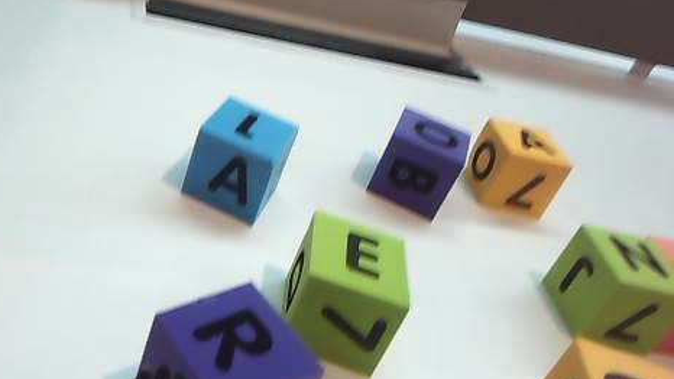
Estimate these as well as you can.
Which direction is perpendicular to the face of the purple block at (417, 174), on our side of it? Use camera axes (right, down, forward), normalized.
x=-0.24, y=0.46, z=-0.86
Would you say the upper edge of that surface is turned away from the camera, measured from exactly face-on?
Nope
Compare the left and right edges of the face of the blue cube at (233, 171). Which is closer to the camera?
The right edge
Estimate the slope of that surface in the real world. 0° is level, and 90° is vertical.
88°
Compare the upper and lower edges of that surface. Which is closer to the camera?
The upper edge
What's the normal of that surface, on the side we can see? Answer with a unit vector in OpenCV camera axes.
x=-0.20, y=0.47, z=-0.86
